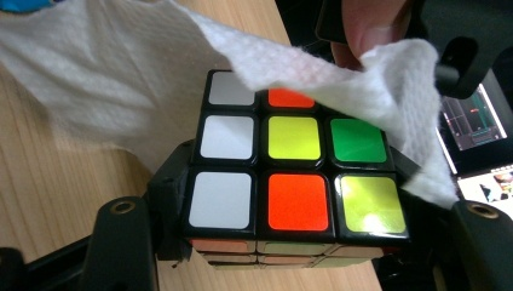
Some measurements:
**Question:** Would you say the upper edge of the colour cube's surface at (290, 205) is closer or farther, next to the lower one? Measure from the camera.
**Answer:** Farther

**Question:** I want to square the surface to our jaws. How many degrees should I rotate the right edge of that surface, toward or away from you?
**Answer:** Turn it away from me by 1°

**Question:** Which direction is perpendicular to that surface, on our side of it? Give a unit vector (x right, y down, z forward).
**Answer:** (0.00, -0.51, -0.86)

